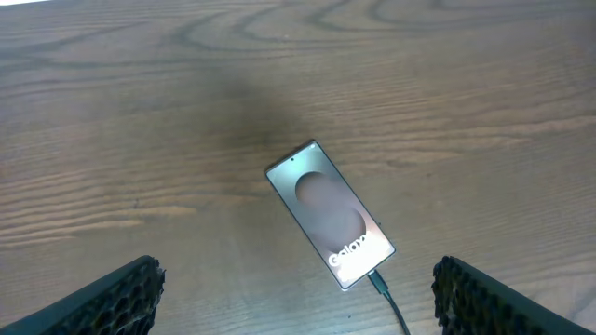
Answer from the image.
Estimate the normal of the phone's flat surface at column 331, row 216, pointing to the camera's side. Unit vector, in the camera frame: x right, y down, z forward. [0.03, -0.28, -0.96]
